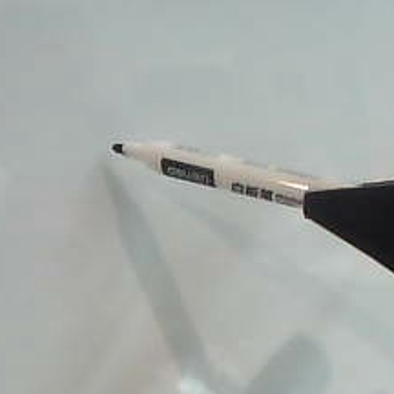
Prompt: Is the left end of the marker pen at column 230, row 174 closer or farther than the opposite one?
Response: farther

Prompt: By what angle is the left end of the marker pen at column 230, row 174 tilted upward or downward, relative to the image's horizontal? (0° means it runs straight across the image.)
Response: 13 deg upward

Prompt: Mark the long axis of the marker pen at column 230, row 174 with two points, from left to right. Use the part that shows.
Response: column 113, row 146 and column 342, row 200

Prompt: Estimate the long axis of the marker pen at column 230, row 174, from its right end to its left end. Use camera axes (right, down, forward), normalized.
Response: (-0.73, -0.17, 0.66)

